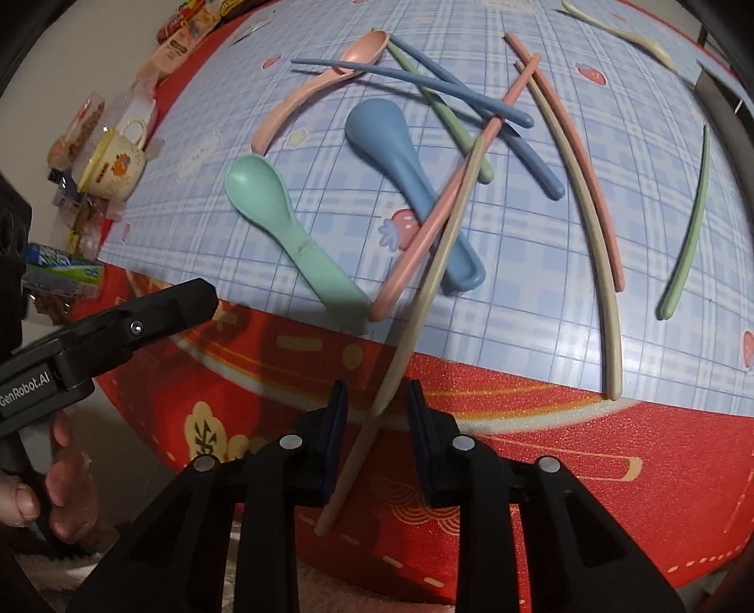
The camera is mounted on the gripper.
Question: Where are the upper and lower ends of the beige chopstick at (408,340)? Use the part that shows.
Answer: (483,138) and (318,535)

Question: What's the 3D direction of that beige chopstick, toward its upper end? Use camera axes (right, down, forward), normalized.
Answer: [0.37, -0.93, -0.02]

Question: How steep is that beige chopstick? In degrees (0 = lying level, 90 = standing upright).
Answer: 3 deg.

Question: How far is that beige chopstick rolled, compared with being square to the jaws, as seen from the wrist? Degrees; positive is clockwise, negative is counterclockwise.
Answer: 22

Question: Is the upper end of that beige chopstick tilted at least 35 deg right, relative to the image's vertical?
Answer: No.

